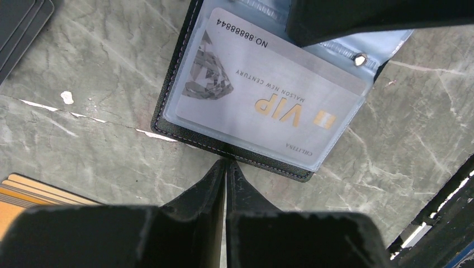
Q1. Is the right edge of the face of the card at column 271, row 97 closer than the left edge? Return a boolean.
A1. false

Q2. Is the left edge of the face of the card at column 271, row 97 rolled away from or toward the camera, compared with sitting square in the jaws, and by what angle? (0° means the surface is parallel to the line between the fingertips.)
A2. 5 degrees toward

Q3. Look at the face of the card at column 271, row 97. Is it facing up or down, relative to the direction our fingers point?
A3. up

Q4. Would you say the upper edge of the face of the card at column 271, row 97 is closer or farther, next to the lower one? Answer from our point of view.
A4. closer

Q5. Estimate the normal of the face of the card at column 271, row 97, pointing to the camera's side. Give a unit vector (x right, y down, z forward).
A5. x=0.09, y=0.45, z=-0.89

